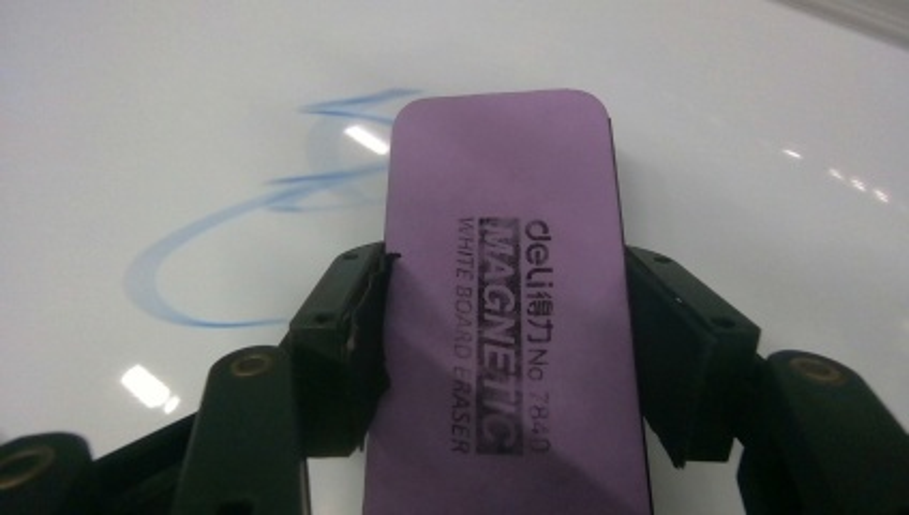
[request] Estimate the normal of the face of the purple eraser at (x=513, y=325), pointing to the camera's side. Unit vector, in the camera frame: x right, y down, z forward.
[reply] x=-0.10, y=-0.26, z=-0.96
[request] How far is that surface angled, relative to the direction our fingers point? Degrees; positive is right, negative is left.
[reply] -7
